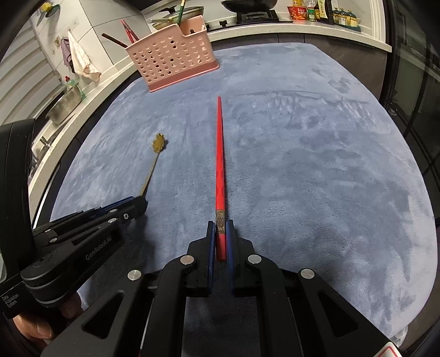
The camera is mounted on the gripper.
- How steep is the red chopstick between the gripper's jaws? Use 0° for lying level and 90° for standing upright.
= 4 deg
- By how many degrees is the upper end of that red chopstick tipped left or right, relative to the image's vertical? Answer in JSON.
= {"direction": "left", "degrees": 1}
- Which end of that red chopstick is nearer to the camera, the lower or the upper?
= the lower end
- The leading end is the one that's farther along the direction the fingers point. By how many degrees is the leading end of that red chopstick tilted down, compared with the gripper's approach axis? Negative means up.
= -39
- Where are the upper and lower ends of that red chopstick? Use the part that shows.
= (219, 96) and (221, 261)
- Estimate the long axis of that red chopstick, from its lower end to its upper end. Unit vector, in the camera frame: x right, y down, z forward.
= (-0.01, -0.78, 0.62)
